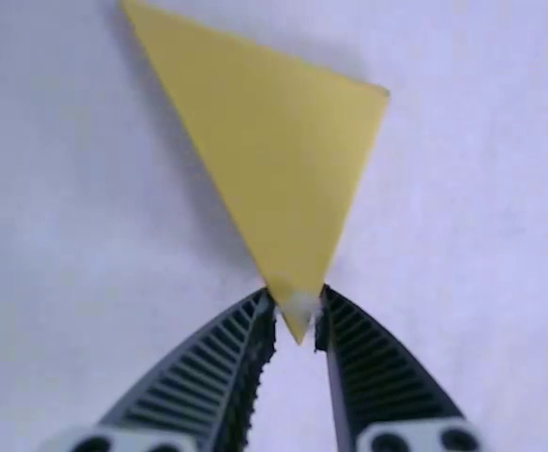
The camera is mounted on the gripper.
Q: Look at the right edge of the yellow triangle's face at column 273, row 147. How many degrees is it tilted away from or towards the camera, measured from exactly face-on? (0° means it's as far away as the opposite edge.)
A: Away by 2°
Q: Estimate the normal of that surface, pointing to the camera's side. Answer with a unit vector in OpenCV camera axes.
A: x=0.04, y=0.19, z=-0.98
